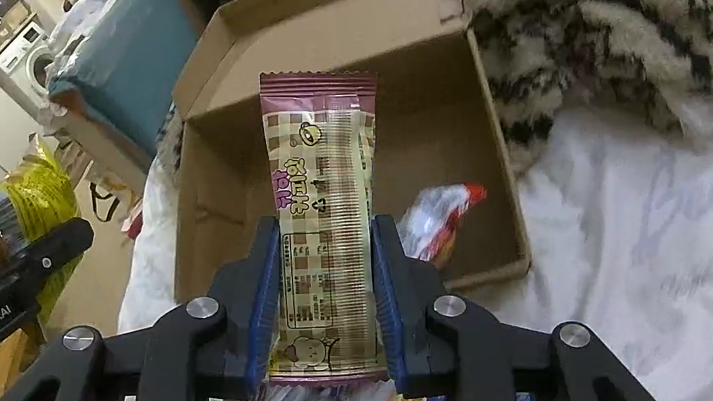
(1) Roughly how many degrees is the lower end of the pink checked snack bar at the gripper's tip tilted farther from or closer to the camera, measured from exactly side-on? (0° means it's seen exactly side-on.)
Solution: closer to the camera by 4°
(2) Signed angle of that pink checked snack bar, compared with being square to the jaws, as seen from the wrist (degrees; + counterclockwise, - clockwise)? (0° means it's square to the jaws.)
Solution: 2
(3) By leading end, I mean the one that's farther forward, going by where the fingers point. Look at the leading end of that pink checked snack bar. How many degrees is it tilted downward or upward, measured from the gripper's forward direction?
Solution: upward by 58°
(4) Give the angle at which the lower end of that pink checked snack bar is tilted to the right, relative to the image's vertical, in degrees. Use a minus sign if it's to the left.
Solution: 2
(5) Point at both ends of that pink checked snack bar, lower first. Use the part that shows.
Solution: (327, 381) and (316, 71)
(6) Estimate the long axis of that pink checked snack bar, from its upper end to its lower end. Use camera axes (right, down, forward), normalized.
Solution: [0.05, 0.99, -0.12]
